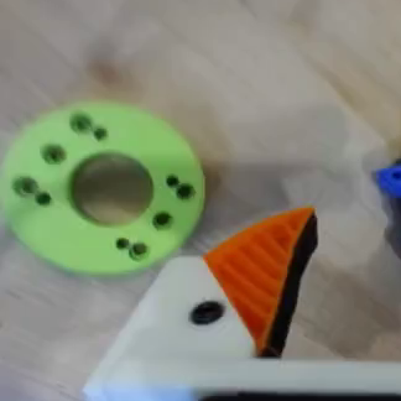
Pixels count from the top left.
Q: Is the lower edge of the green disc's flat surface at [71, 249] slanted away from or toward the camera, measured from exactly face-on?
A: Away
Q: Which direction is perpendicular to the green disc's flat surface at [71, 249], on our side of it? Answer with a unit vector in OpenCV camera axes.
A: x=0.09, y=0.08, z=-0.99
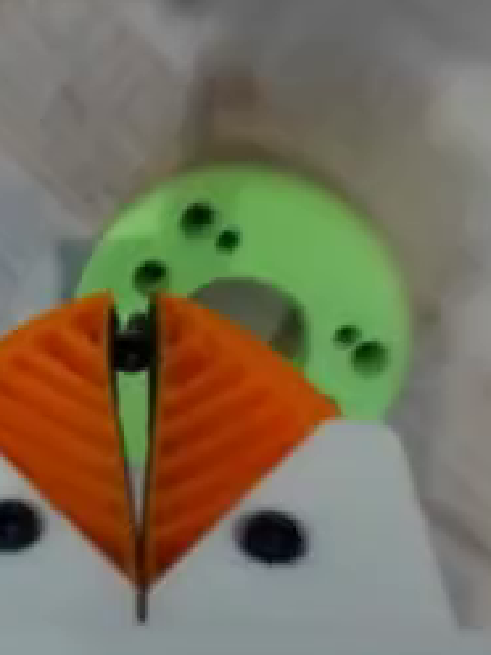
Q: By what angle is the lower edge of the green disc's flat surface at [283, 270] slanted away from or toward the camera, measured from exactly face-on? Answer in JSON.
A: {"direction": "away", "degrees": 16}
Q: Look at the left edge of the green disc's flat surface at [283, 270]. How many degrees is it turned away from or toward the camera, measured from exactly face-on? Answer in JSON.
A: {"direction": "toward", "degrees": 6}
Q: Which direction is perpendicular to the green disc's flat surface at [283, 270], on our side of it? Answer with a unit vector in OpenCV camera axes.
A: x=0.07, y=0.33, z=-0.94
